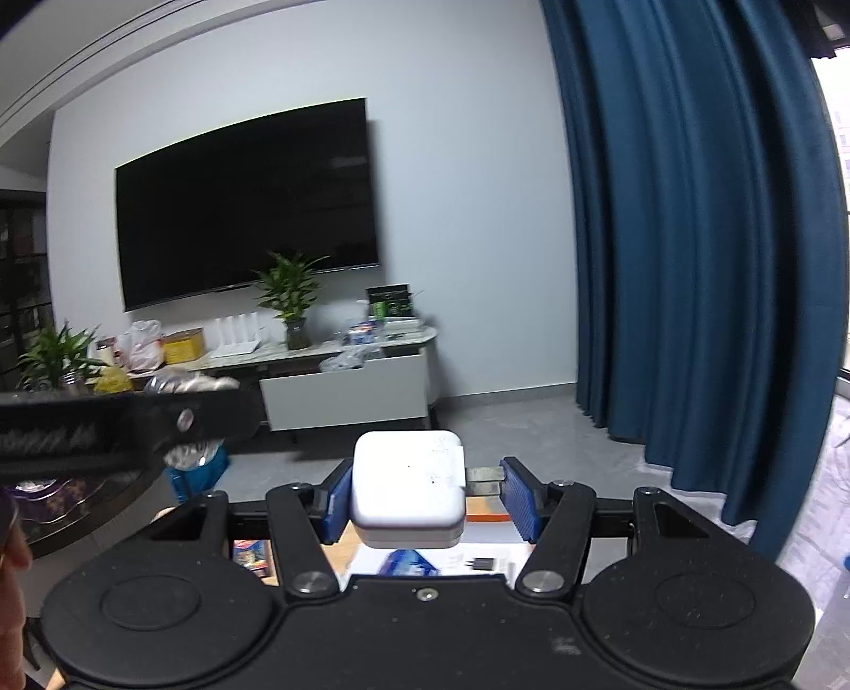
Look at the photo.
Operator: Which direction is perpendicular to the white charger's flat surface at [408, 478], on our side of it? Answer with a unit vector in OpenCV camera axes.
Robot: x=0.00, y=-0.75, z=-0.66
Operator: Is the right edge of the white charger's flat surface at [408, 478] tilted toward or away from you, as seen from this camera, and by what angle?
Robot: Toward by 2°
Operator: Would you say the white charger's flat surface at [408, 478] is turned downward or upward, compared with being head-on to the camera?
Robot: Up
